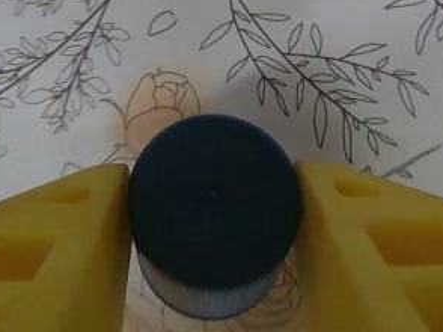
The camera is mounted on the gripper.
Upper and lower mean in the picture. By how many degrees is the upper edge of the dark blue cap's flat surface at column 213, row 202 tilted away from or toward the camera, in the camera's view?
away by 1°
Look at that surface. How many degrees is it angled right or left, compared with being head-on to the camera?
0°
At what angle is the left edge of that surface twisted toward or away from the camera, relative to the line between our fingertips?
0°
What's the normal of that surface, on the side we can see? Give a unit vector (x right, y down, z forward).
(0.02, -0.08, -1.00)
